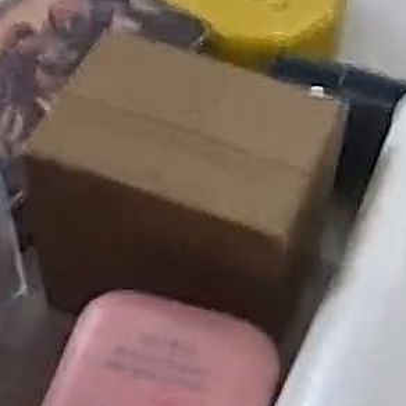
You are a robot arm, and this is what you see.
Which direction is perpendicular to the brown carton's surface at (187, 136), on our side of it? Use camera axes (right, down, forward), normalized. (0.02, -0.62, -0.79)
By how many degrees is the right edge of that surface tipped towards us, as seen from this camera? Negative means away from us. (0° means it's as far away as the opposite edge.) 0
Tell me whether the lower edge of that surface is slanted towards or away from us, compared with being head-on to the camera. towards
